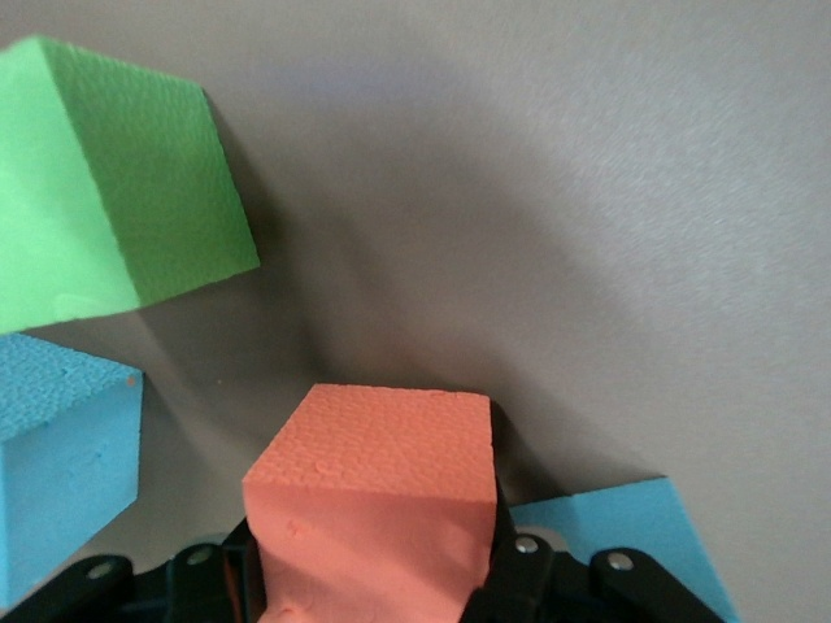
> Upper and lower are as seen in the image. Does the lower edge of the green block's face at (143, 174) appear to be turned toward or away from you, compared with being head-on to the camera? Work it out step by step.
Normal (right, down, forward): (0.95, -0.20, -0.26)
Result: toward
